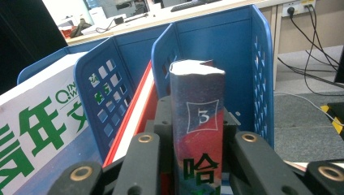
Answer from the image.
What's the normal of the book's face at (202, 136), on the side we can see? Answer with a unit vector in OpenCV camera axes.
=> [0.04, 0.24, -0.97]
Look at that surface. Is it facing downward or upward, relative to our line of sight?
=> Down.
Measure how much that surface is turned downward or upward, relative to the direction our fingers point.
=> Up by 4°.
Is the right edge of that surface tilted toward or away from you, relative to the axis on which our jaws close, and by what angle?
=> Away by 2°.
